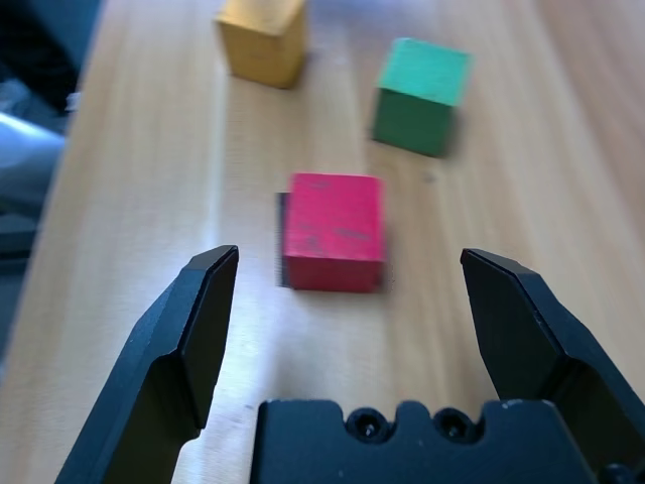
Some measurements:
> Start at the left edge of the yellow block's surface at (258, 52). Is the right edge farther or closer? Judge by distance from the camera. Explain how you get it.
Normal (right, down, forward): [-0.33, 0.86, -0.39]
Result: closer
